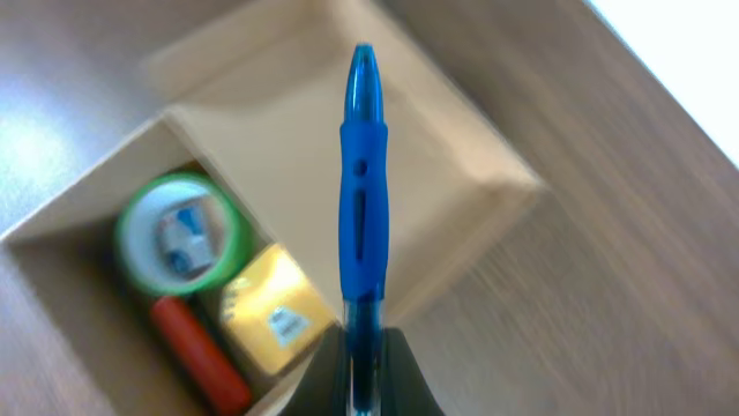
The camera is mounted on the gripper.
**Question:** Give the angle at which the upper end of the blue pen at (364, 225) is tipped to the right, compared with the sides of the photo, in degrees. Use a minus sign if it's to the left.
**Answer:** 0

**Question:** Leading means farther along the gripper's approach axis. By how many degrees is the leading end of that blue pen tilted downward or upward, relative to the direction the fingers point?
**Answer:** 67° upward

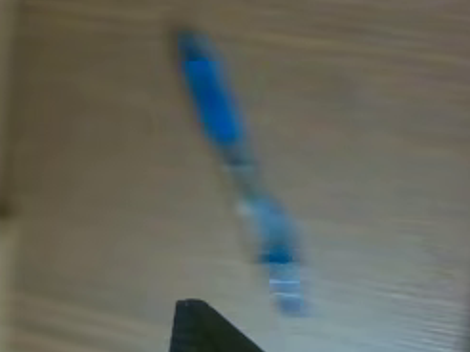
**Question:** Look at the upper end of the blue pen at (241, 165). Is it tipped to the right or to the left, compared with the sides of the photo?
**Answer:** to the left

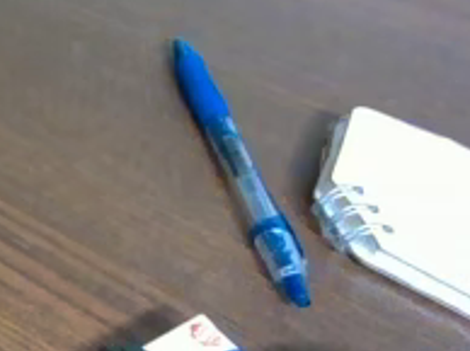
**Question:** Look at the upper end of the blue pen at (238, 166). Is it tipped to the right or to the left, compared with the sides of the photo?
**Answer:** to the left

